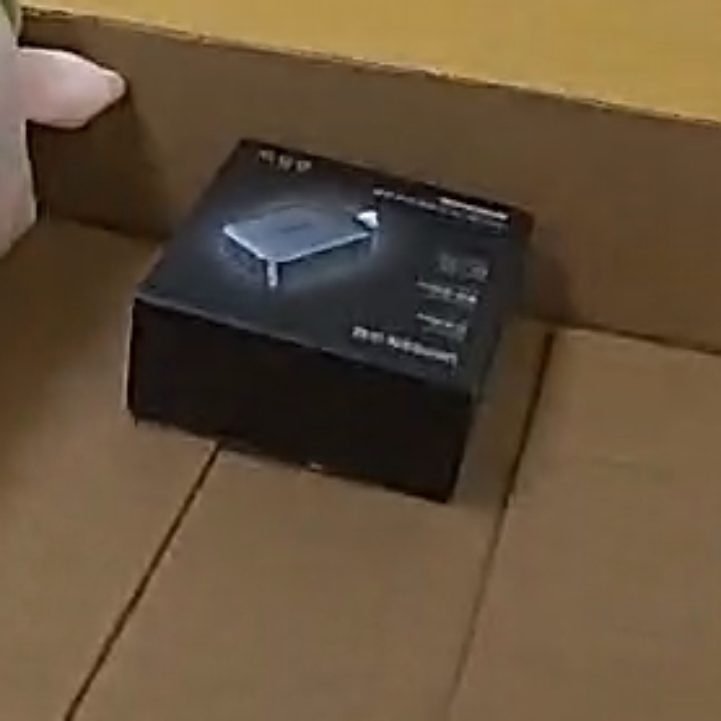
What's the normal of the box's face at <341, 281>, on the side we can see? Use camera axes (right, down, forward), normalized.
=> x=0.13, y=-0.76, z=-0.63
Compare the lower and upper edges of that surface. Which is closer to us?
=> lower
